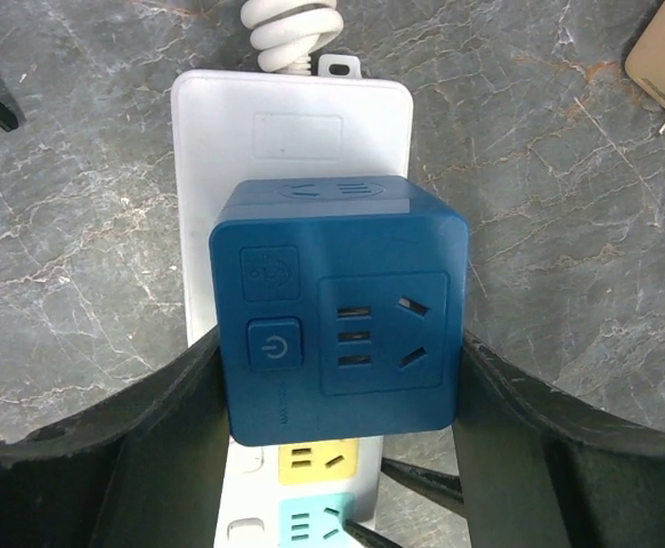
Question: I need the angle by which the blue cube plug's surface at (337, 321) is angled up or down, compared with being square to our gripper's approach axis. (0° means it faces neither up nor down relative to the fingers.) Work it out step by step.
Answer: Normal (right, down, forward): (0.09, 0.34, -0.94)
Fingers: (0.02, -0.77, 0.64)
Result: Up by 30°

